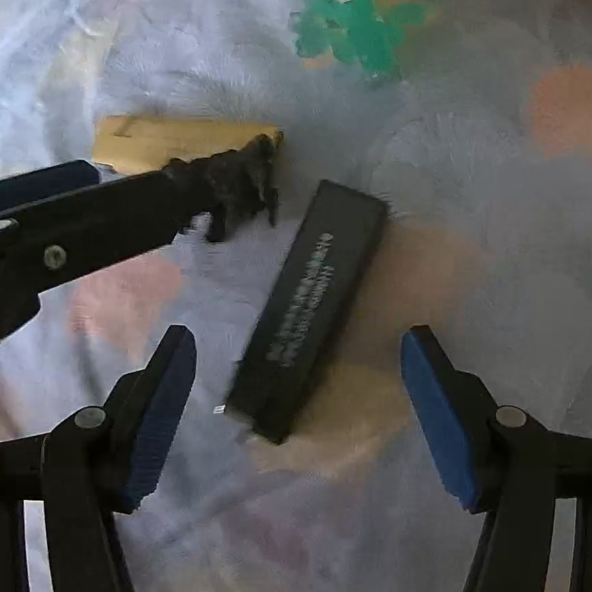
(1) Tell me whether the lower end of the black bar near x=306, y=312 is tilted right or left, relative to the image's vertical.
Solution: Left.
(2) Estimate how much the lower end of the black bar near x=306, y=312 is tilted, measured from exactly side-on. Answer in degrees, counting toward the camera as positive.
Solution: -5
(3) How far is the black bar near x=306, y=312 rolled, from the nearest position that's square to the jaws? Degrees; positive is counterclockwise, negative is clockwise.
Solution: -26
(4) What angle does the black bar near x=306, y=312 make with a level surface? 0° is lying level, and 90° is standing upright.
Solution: 1°.
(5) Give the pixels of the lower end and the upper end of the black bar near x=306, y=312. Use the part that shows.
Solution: x=248, y=433 and x=361, y=190
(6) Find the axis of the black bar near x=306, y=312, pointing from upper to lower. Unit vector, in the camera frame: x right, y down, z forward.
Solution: x=-0.42, y=0.91, z=0.05
